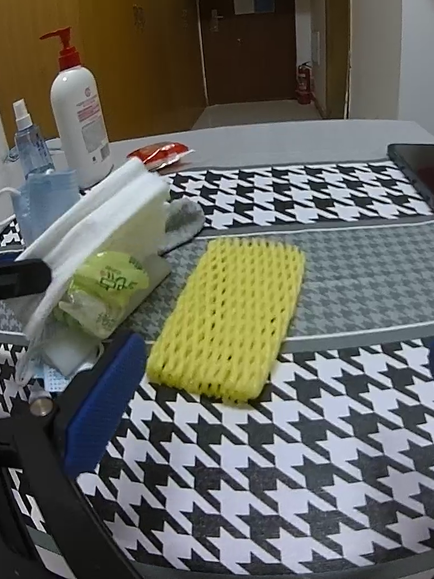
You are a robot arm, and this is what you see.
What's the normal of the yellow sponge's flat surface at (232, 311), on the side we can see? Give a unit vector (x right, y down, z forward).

x=-0.19, y=-0.72, z=-0.67

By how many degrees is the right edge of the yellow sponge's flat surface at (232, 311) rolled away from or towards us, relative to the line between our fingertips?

4 degrees towards

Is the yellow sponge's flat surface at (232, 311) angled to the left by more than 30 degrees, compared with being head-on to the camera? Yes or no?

no

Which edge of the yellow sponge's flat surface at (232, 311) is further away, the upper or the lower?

upper

